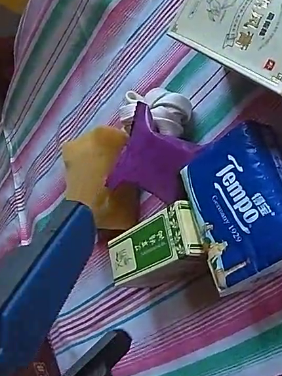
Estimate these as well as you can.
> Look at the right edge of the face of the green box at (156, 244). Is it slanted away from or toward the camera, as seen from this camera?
Toward.
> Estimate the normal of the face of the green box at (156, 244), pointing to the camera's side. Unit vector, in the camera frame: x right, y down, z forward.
x=-0.77, y=-0.16, z=-0.61
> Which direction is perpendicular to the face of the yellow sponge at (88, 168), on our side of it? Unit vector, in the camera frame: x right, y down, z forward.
x=-0.71, y=-0.01, z=-0.70
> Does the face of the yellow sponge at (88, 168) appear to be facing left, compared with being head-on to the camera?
Yes.
